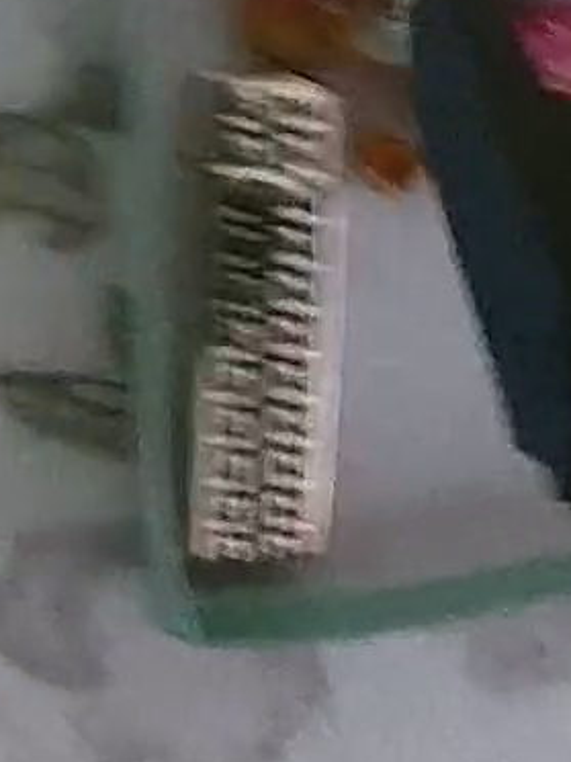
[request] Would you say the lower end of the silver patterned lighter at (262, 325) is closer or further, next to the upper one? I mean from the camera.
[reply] Further
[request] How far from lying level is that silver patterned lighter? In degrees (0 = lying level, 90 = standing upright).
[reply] 0 degrees
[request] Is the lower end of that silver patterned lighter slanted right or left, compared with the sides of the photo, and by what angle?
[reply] Left by 2 degrees
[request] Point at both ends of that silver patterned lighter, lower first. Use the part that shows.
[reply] (251, 574) and (270, 72)
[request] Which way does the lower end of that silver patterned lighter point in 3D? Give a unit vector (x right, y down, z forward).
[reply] [-0.03, 0.98, 0.20]
